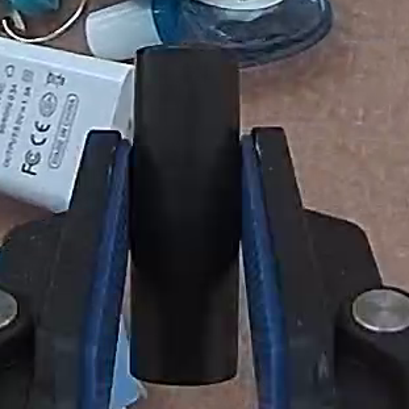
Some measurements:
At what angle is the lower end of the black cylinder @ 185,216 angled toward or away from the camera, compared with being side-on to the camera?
away by 4 deg
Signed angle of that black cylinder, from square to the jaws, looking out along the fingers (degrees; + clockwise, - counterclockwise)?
0
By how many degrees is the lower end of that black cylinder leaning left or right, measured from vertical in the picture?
0 deg
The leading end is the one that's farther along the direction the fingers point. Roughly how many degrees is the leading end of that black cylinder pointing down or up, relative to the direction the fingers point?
up by 59 deg
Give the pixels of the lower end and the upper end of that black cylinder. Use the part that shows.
184,386 and 187,45
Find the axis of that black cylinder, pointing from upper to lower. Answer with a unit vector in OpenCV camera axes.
x=0.00, y=1.00, z=0.05
